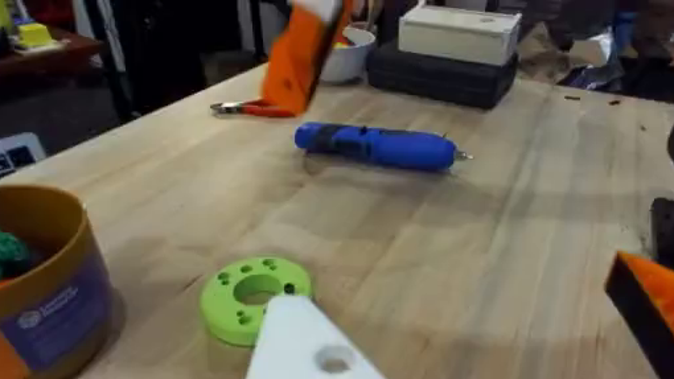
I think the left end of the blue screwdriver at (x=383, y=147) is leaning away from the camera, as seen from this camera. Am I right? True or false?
true

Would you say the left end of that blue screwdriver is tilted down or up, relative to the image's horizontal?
up

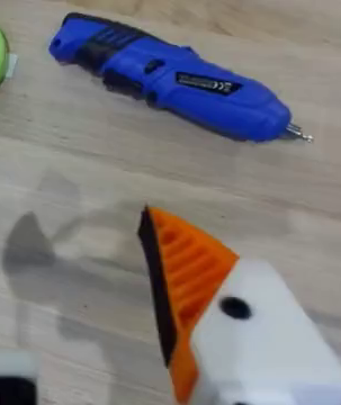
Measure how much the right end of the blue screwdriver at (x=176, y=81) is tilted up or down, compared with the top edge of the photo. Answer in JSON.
{"direction": "down", "degrees": 24}

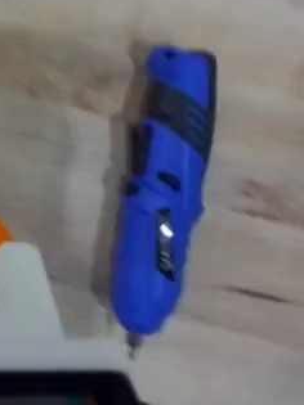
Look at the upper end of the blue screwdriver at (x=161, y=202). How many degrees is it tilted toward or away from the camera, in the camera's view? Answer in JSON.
{"direction": "toward", "degrees": 7}

